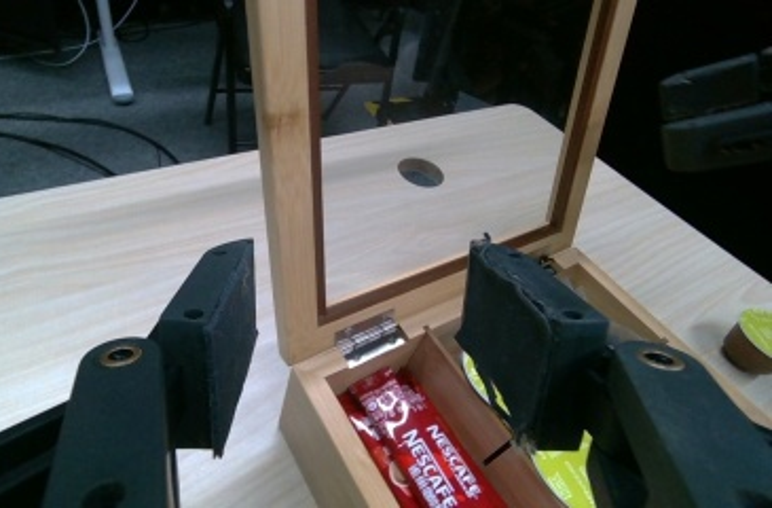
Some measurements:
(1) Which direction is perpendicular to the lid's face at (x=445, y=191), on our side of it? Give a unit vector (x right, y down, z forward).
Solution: (0.63, 0.33, -0.70)
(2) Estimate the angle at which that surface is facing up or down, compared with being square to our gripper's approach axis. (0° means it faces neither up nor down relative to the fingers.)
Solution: Down by 5°.
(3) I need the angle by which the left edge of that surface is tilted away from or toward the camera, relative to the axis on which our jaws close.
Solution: Toward the camera by 32°.
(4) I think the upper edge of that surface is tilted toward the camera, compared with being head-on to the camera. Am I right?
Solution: Yes.
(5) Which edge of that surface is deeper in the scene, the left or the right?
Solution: The right edge.
